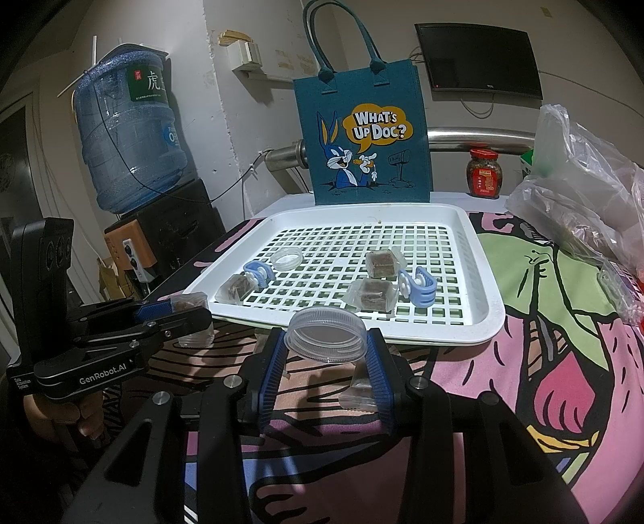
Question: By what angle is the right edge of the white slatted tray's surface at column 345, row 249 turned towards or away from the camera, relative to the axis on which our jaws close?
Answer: Towards by 11°

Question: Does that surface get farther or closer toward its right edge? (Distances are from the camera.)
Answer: Closer

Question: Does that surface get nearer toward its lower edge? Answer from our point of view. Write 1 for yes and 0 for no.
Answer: 1

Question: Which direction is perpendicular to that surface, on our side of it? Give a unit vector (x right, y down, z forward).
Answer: (-0.19, -0.85, -0.50)

